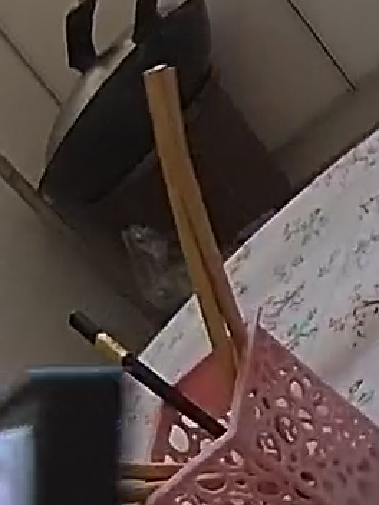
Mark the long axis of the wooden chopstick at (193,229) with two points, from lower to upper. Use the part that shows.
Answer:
(245,388) and (155,66)
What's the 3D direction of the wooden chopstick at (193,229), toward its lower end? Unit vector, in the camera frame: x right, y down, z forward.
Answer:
(0.32, 0.89, 0.33)
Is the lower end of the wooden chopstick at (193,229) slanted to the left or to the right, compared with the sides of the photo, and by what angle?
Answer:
16 degrees right
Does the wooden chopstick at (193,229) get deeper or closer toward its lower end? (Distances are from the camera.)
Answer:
deeper
